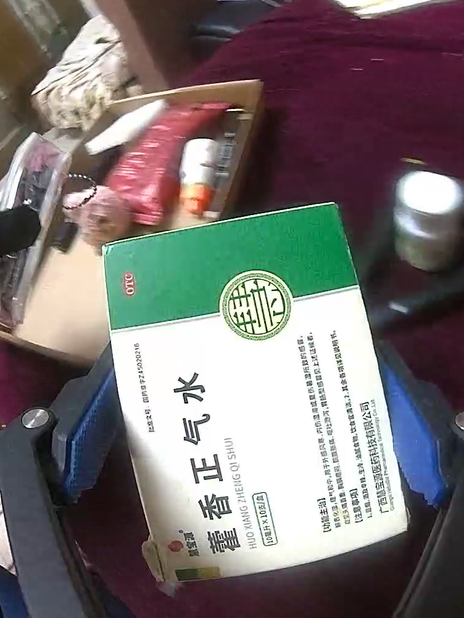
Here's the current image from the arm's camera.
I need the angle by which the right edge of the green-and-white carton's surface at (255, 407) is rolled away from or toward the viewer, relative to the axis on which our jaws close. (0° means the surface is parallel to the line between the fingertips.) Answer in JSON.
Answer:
{"direction": "away", "degrees": 2}
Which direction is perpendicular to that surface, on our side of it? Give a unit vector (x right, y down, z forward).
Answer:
x=-0.01, y=-0.17, z=-0.99
